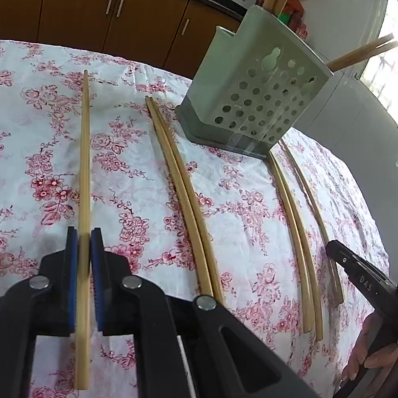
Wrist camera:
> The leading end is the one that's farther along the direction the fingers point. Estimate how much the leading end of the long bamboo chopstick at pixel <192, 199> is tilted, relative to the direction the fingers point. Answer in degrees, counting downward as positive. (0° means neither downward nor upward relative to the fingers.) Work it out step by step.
Ends: upper <150, 95>; lower <221, 306>
Axis, lower to upper (right, down, forward): x=-0.31, y=-0.83, z=0.45
Fingers: x=-0.45, y=-0.35, z=0.82
Result: -36
